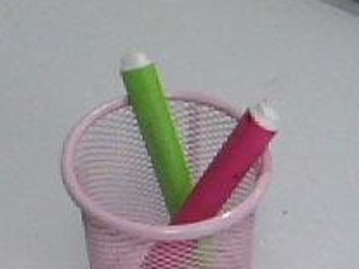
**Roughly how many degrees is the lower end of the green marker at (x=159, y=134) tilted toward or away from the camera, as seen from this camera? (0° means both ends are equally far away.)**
Away by 24 degrees.

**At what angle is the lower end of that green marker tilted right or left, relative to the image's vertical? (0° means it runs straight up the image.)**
Right by 19 degrees.

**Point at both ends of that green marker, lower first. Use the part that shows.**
(x=185, y=210) and (x=132, y=53)

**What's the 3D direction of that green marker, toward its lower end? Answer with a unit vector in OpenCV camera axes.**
(0.28, 0.87, 0.41)

